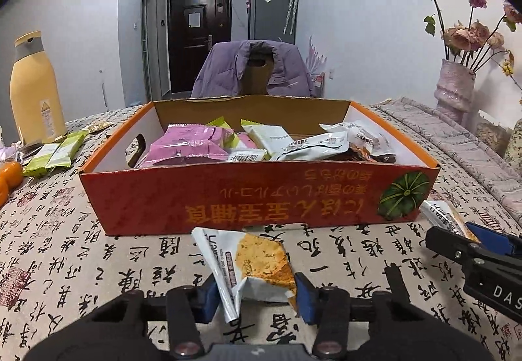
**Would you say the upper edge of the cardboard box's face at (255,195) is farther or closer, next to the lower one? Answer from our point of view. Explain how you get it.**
Normal (right, down, forward): x=0.11, y=0.58, z=-0.81
Result: Closer.

